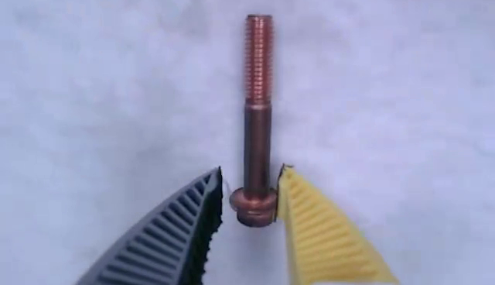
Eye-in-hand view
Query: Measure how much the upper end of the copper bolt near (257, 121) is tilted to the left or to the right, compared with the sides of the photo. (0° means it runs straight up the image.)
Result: 1 degree right
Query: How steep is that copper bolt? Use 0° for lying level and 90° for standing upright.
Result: 11 degrees
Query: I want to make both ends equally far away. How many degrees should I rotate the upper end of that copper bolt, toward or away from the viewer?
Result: Turn it 10 degrees away from the viewer
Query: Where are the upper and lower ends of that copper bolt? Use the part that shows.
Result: (259, 15) and (255, 226)
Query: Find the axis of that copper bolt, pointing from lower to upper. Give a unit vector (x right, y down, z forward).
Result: [0.01, -0.98, -0.22]
